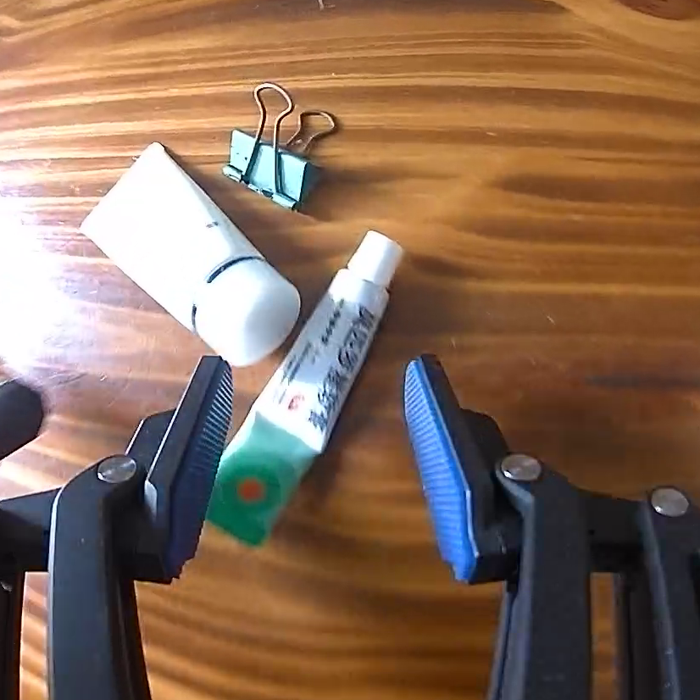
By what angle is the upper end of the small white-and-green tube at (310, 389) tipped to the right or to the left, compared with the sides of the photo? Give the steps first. Ends: upper (388, 238); lower (227, 536)
Result: 28° to the right.
